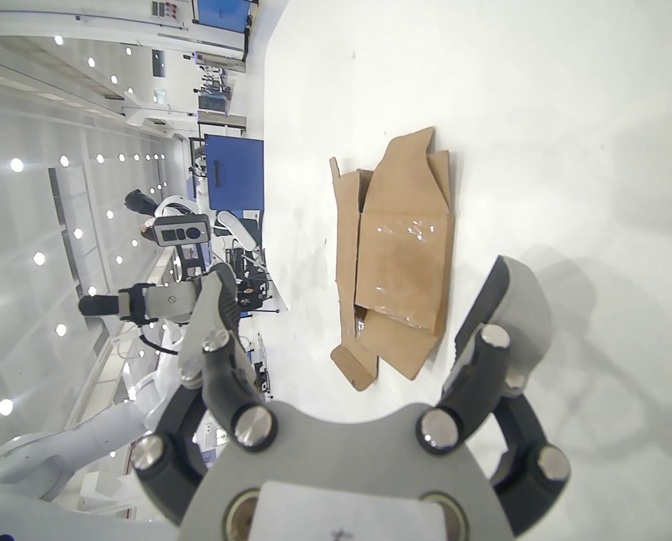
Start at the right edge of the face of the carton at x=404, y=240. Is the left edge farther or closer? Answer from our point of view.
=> farther
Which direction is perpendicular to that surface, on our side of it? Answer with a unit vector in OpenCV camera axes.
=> [-0.80, 0.06, -0.60]
